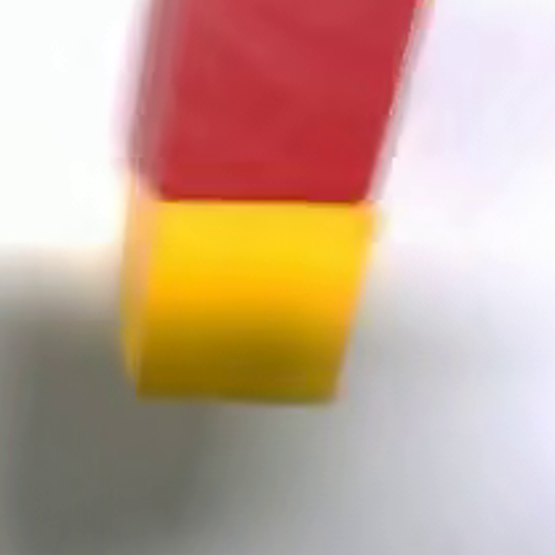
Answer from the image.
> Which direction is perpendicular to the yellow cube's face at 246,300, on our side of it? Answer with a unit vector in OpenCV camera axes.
x=0.21, y=0.28, z=-0.94
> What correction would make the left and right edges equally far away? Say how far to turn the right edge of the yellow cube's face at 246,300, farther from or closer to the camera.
turn it 12° closer to the camera
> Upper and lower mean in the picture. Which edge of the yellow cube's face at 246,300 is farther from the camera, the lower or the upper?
the lower edge
